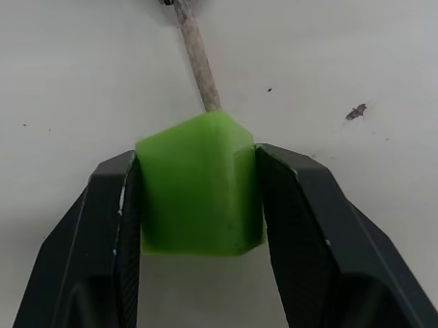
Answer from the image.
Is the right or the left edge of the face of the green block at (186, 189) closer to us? right
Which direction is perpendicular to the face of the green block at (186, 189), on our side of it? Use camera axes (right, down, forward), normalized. x=-0.43, y=0.04, z=-0.90
